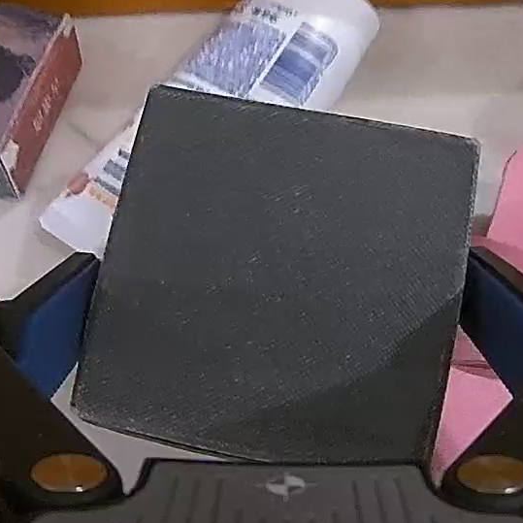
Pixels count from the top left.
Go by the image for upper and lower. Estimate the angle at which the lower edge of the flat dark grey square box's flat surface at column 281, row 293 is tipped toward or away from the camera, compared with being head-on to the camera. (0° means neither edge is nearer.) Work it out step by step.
Normal (right, down, forward): x=-0.06, y=-0.08, z=-1.00
Result: 2 degrees toward.
